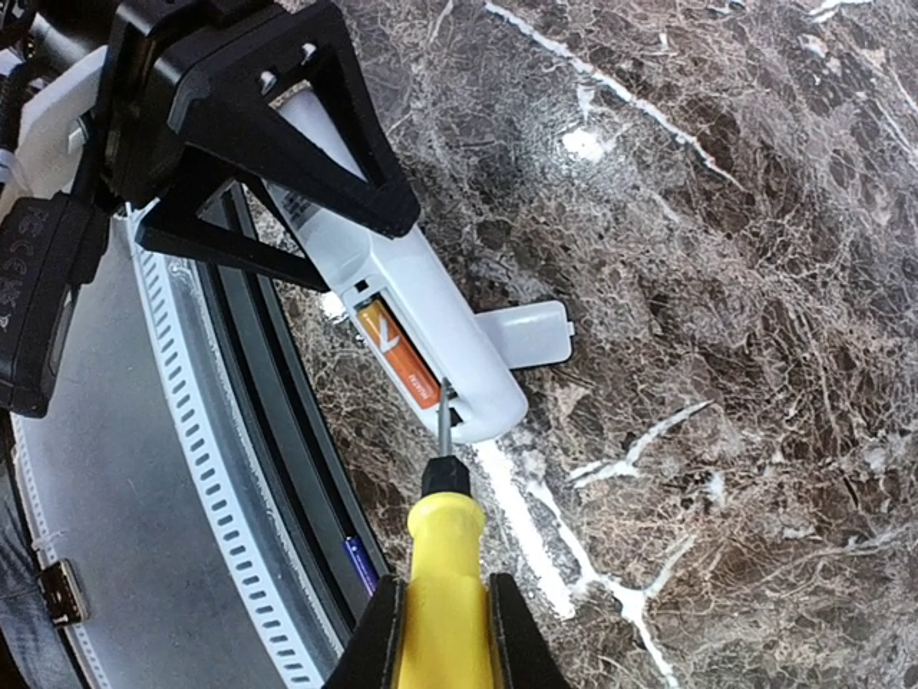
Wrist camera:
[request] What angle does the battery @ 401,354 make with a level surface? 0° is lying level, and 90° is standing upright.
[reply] 23°
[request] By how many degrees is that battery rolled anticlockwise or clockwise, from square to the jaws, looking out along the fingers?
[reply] 33° anticlockwise
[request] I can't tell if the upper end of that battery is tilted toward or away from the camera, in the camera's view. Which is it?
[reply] toward
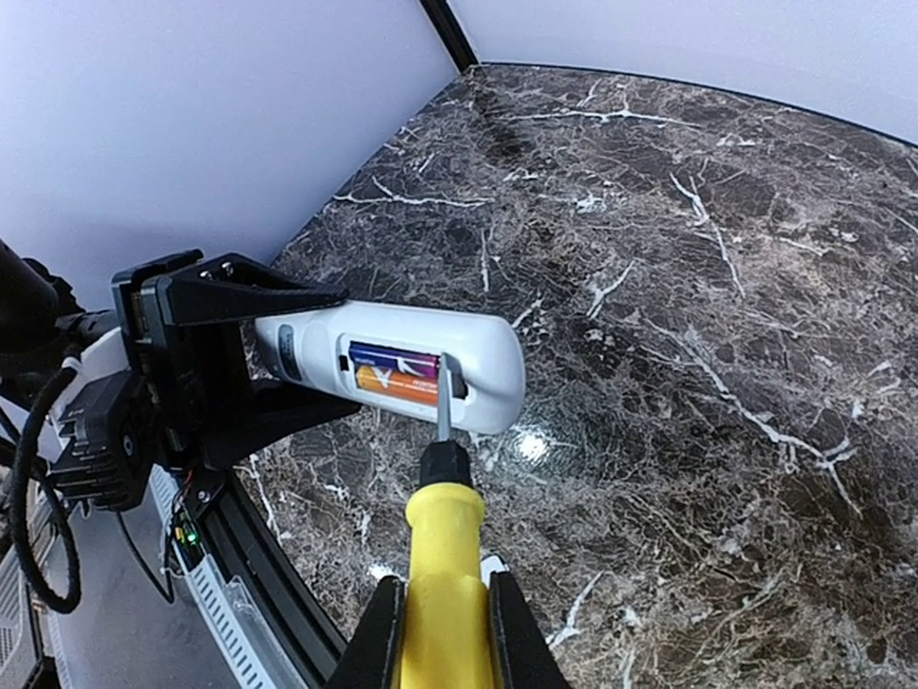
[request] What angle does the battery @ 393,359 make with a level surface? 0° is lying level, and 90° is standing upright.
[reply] 2°
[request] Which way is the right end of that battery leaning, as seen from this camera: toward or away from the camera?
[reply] toward
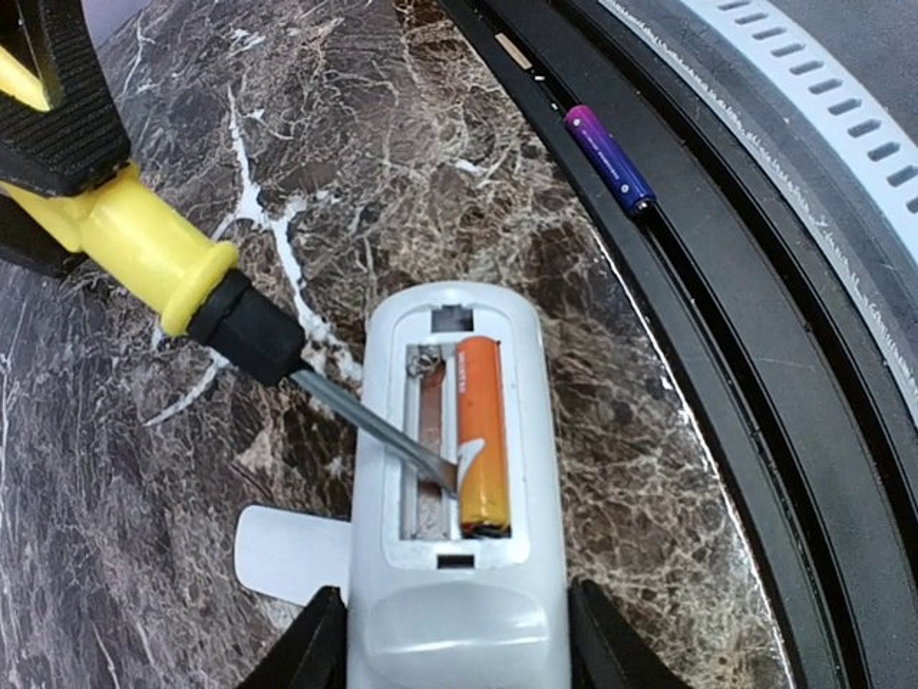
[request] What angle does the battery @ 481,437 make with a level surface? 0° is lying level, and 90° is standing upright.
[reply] 15°
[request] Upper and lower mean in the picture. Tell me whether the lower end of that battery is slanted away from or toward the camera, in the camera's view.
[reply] toward
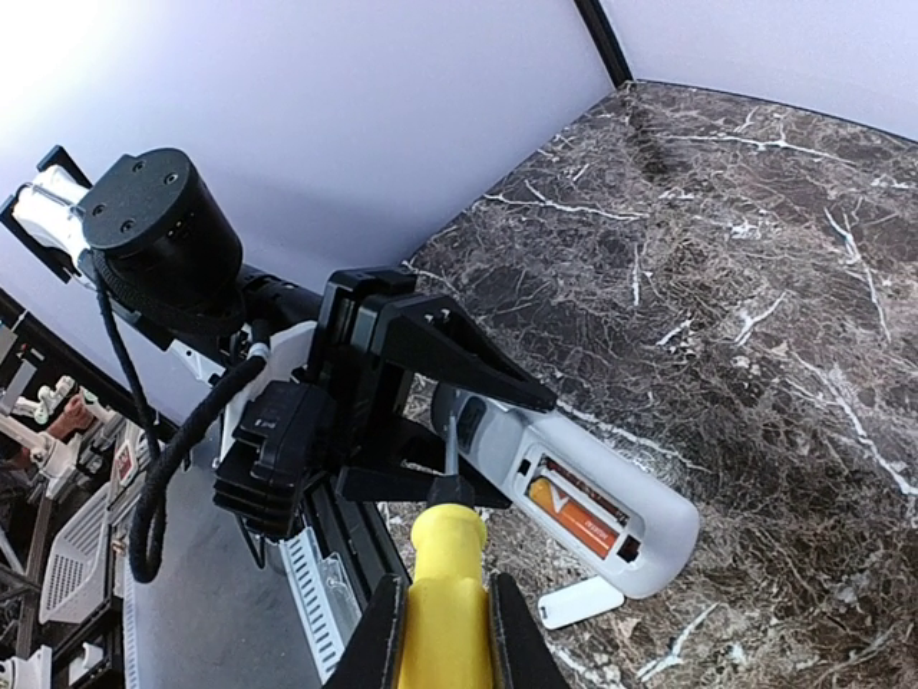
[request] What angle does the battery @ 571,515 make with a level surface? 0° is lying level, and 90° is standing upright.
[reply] 8°
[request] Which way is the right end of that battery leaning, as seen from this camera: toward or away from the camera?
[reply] toward
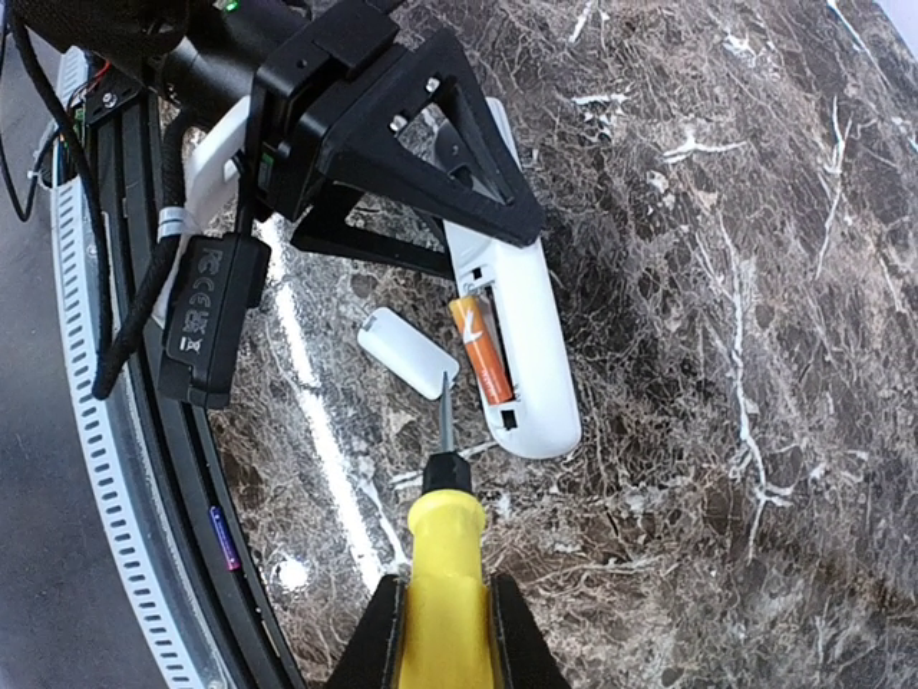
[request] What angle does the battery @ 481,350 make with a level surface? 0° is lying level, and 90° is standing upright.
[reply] 2°
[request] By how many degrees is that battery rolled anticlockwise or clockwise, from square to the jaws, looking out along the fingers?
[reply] 24° anticlockwise
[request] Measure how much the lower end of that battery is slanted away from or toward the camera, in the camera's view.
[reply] 3° toward
